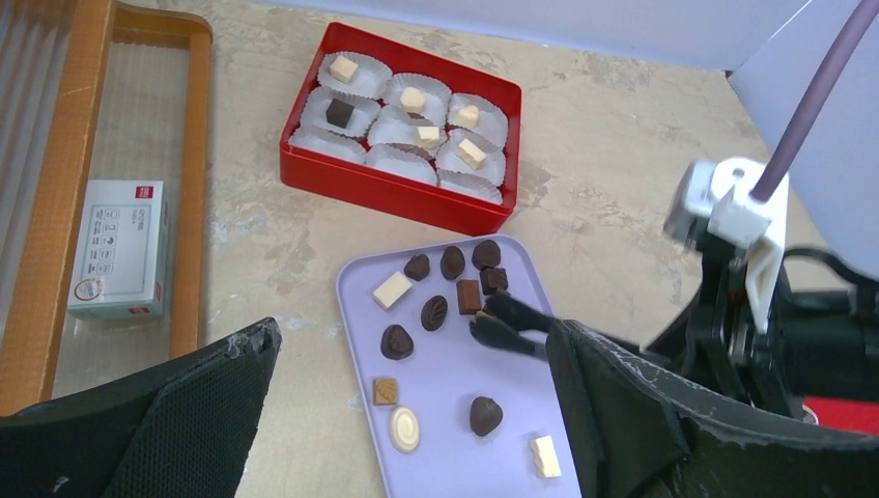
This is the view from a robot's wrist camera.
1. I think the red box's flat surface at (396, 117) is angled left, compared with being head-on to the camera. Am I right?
no
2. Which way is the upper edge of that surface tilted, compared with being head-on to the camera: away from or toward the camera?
away from the camera
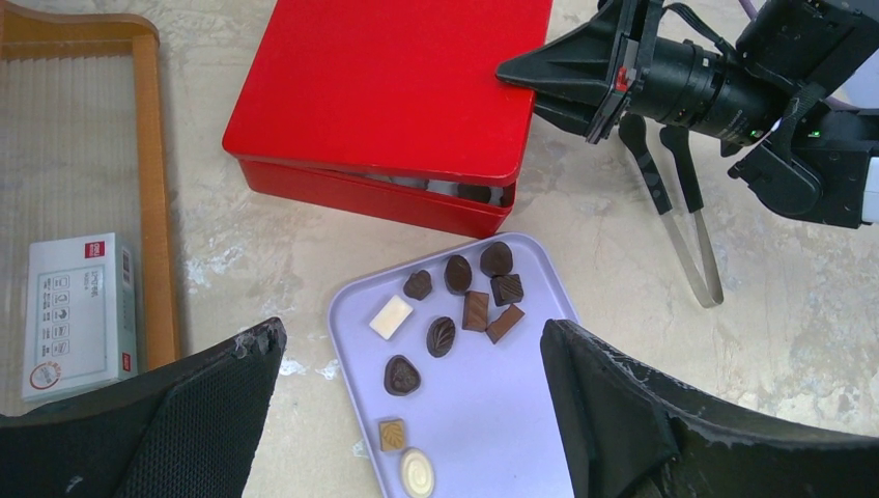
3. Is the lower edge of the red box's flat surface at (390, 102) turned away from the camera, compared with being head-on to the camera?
no
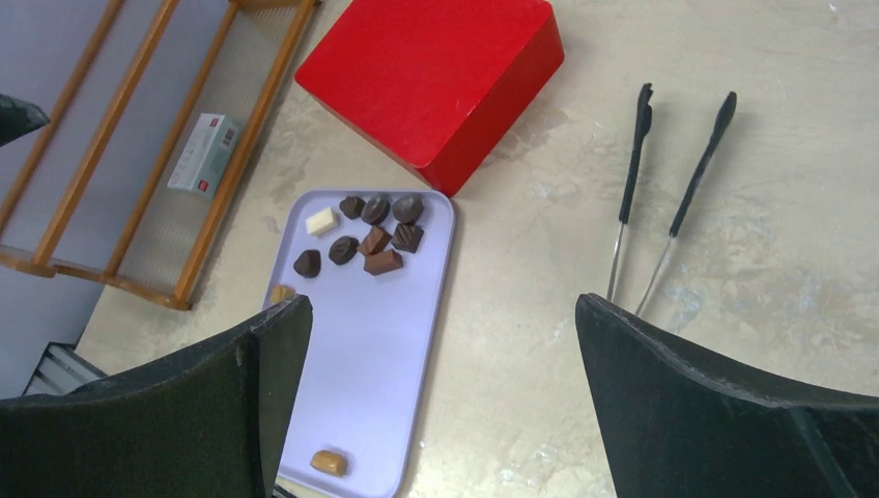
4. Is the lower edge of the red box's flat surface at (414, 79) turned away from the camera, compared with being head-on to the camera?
no
